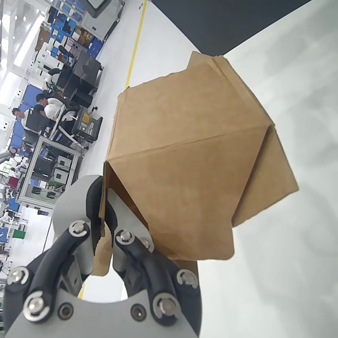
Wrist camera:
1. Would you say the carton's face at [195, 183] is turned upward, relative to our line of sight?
No
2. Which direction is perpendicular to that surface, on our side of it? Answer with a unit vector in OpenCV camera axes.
x=0.06, y=0.19, z=-0.98
